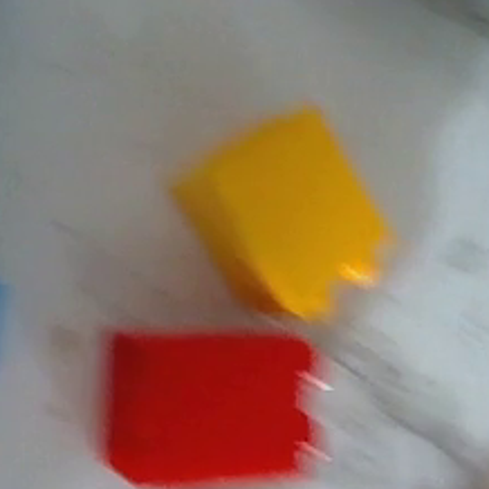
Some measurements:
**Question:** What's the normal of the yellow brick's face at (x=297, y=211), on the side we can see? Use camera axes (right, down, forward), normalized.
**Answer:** (0.34, -0.02, -0.94)

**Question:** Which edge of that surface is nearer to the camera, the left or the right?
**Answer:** Left

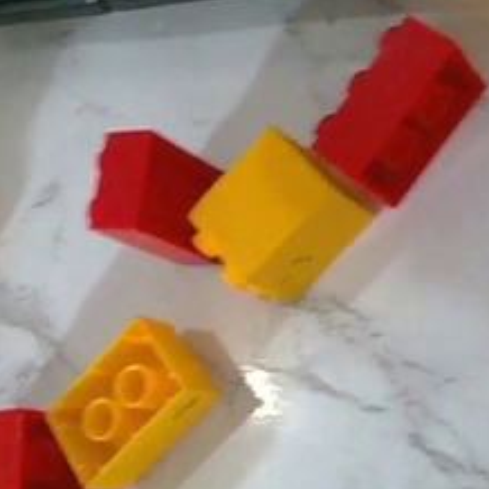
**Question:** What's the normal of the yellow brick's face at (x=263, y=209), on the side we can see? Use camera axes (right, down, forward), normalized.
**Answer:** (-0.50, -0.23, -0.84)

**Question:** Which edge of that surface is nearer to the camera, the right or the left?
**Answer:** Right

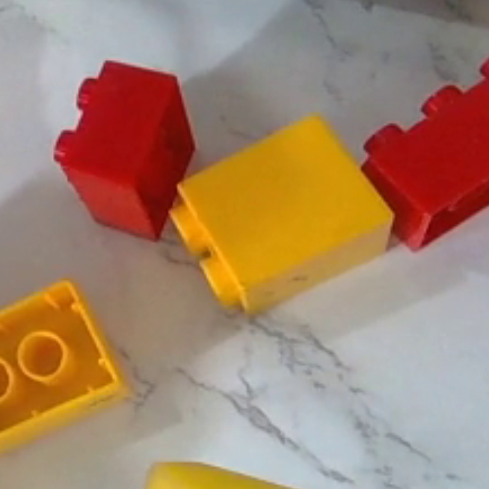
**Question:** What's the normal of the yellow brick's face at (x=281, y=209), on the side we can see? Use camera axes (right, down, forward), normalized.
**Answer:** (-0.05, -0.27, -0.96)

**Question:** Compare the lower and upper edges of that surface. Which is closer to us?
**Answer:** Lower

